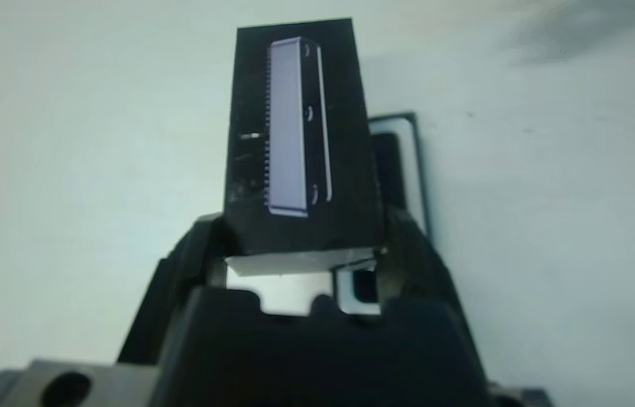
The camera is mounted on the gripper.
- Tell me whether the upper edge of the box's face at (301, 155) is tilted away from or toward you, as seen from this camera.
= Away.
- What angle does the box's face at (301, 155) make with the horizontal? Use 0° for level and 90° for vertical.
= 11°.
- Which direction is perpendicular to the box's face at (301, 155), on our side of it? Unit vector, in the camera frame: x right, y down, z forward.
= x=-0.04, y=-0.45, z=-0.89
